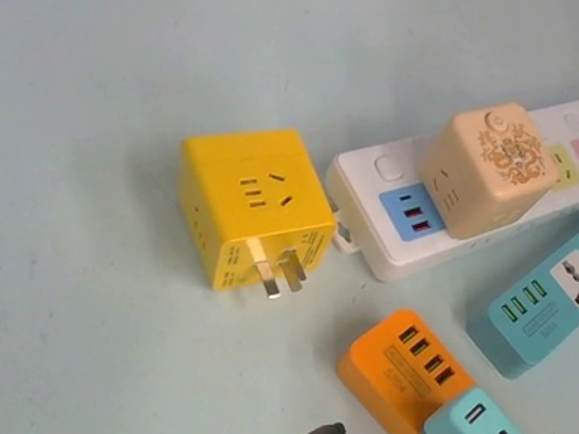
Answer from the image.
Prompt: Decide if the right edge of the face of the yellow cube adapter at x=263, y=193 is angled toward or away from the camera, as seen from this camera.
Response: Away.

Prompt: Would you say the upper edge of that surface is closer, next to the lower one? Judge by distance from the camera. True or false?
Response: False.

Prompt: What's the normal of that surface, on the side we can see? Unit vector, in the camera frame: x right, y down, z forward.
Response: x=0.18, y=-0.49, z=-0.86

